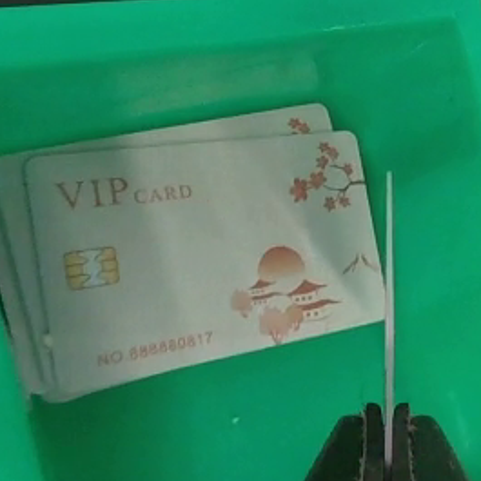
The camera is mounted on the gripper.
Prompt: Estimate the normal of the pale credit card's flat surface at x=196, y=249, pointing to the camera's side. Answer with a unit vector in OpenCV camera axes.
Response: x=0.29, y=-0.06, z=-0.96

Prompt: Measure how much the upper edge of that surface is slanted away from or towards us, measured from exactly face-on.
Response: 3 deg away.

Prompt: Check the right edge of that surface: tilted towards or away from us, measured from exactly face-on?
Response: Away.

